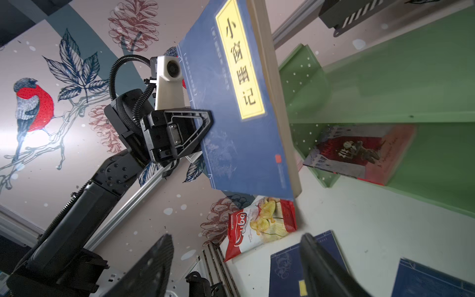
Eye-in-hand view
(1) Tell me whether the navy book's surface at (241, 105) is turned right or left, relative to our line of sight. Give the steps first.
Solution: Normal (right, down, forward): [-0.68, 0.27, -0.68]
Result: left
